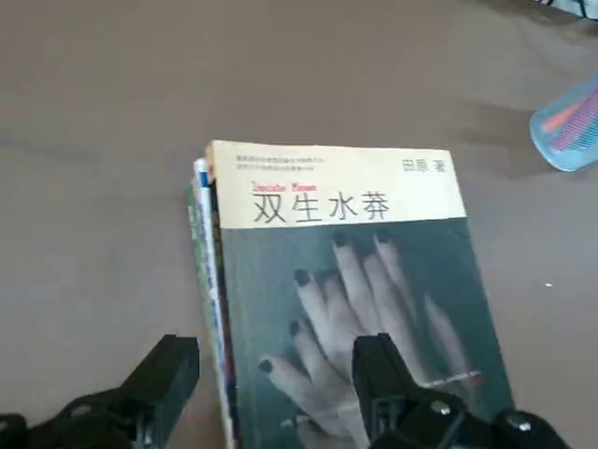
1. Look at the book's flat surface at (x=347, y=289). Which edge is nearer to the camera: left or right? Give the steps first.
Normal (right, down, forward): [0.34, -0.30, -0.89]
Result: Left.
